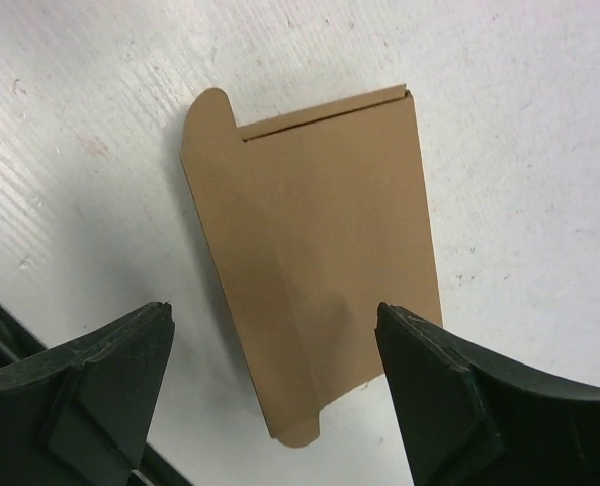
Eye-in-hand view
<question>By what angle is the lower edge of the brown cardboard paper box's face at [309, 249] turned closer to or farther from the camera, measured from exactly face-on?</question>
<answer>14 deg farther</answer>
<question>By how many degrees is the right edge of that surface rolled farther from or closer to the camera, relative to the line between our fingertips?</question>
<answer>22 deg farther</answer>
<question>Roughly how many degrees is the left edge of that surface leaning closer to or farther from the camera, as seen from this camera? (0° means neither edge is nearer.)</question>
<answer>28 deg closer</answer>
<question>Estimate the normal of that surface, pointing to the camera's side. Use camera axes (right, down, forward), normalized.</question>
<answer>(0.44, 0.19, -0.88)</answer>
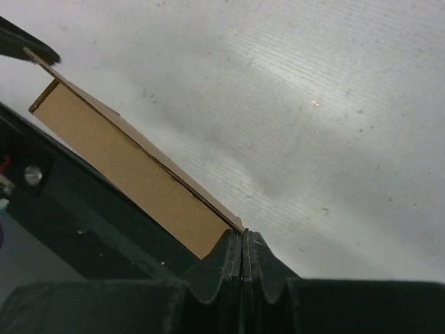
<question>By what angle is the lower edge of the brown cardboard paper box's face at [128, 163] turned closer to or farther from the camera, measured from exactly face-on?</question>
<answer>6 deg closer</answer>
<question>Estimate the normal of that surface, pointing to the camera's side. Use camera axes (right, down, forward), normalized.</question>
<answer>(-0.06, -0.09, -0.99)</answer>
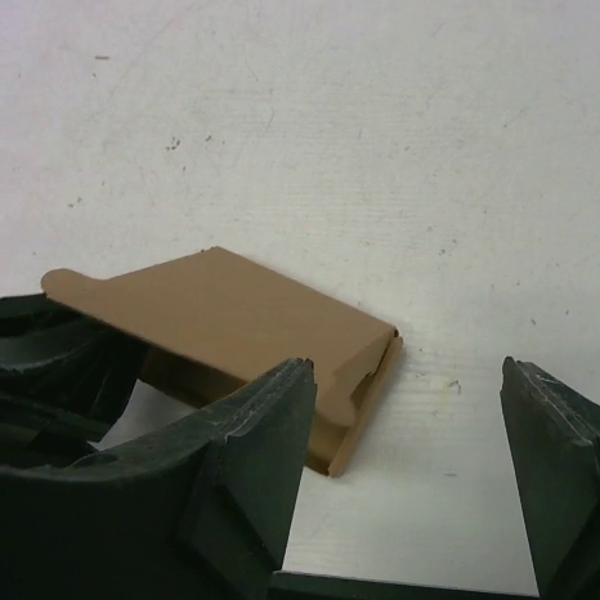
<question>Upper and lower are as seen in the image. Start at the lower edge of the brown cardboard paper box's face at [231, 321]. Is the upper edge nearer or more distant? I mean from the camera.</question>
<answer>more distant</answer>
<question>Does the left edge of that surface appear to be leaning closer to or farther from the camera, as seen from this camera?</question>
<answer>closer</answer>
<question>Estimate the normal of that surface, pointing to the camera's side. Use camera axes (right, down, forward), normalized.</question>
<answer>(0.23, -0.90, -0.37)</answer>
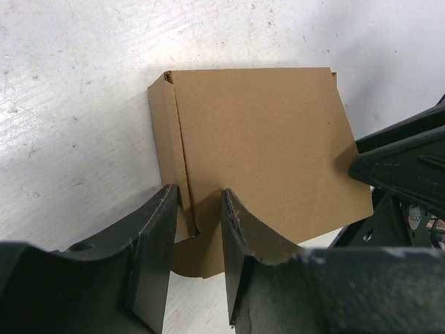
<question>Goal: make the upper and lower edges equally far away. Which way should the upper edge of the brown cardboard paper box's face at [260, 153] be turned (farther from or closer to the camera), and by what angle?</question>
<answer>turn it 7 deg closer to the camera</answer>
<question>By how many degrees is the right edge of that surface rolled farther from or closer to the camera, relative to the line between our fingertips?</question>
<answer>26 deg farther</answer>
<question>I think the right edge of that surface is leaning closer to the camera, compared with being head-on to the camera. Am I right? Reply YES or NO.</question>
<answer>NO</answer>
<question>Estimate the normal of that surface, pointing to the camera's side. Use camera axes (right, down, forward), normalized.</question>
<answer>(0.47, -0.06, -0.88)</answer>
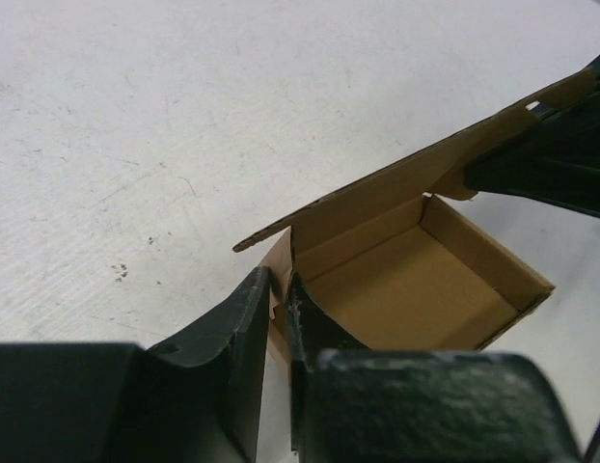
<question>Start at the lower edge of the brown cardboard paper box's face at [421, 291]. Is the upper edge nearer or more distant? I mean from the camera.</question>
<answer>more distant</answer>
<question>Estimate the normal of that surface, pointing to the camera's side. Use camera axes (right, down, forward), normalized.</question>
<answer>(-0.03, -0.55, -0.83)</answer>
